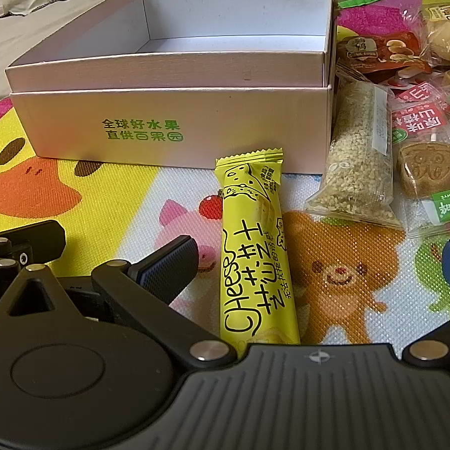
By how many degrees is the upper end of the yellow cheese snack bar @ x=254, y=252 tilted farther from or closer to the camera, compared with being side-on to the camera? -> farther by 42°
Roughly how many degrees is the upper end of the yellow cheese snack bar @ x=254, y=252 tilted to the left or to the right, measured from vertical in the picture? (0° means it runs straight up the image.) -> left by 2°
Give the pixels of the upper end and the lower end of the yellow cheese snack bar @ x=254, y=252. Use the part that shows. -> x=251, y=148 and x=260, y=356
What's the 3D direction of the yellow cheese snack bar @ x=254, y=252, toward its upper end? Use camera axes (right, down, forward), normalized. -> x=0.04, y=-0.73, z=0.68
